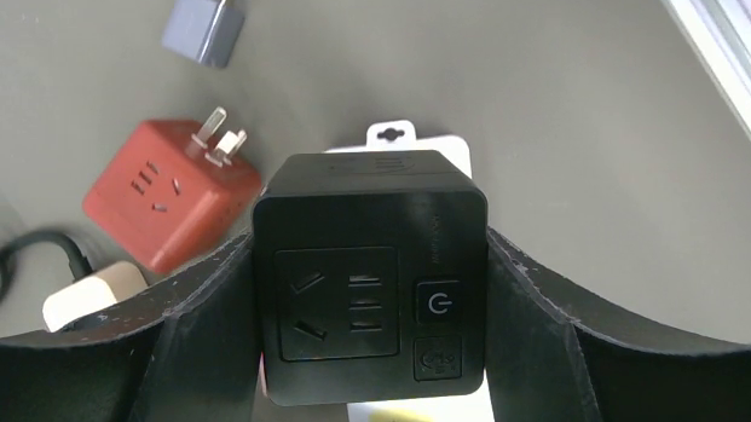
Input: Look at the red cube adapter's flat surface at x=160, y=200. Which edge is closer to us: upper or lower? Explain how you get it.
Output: Normal (right, down, forward): x=-0.13, y=0.19, z=-0.97
Result: the upper edge
